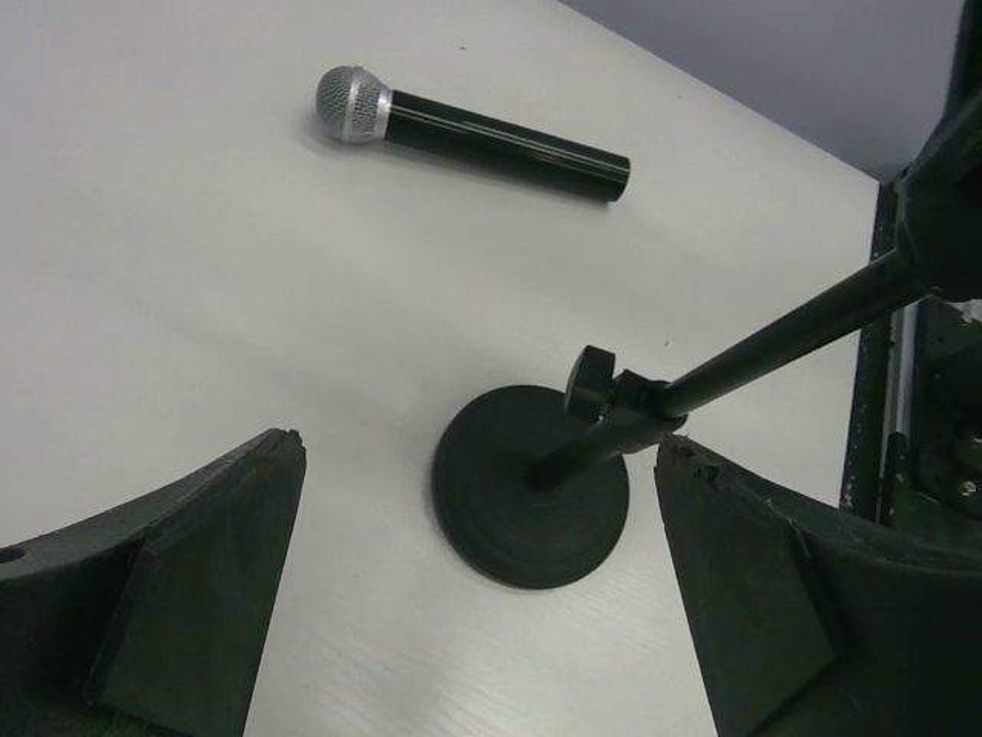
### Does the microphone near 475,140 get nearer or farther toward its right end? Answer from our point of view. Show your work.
Ends: right 625,185; left 316,92
Axis, left to right (right, down, forward): (0.95, 0.18, 0.27)
Result: farther

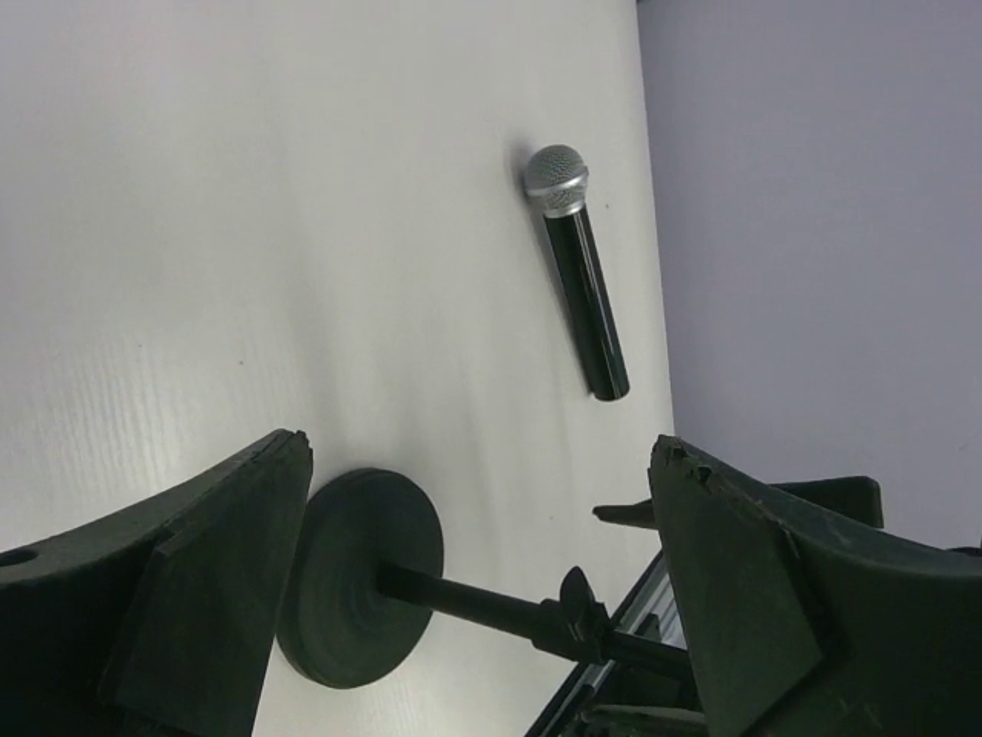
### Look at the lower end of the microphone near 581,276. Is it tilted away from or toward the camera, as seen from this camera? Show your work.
Ends: lower 613,399; upper 547,146
Axis, upper to lower (right, down, forward): (0.30, 0.80, 0.52)
Result: away

